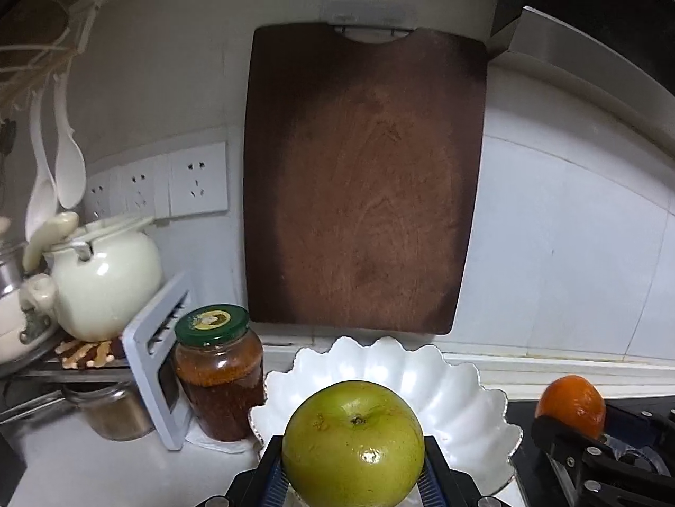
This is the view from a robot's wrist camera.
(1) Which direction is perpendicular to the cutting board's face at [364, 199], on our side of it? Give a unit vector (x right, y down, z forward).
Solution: (-0.06, 0.24, -0.97)
